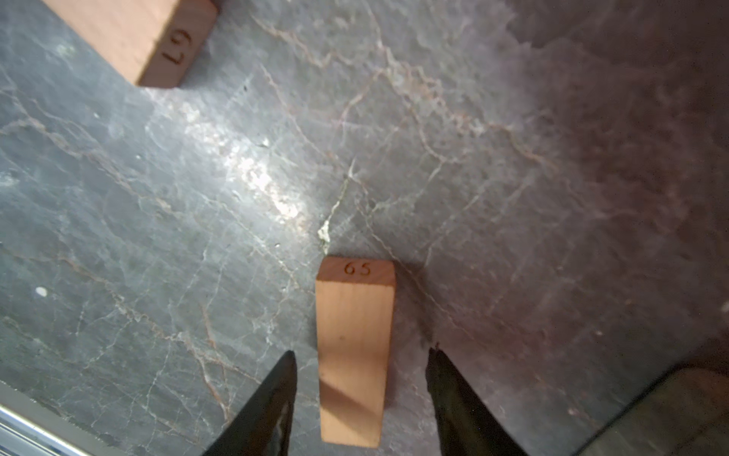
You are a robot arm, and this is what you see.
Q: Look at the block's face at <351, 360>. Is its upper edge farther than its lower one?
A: no
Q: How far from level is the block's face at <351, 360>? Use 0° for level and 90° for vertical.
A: 2 degrees
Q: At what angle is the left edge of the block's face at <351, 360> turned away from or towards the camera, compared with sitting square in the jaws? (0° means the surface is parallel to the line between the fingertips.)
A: away by 2 degrees
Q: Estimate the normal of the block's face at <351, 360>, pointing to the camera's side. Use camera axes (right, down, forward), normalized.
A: x=-0.03, y=0.40, z=-0.92
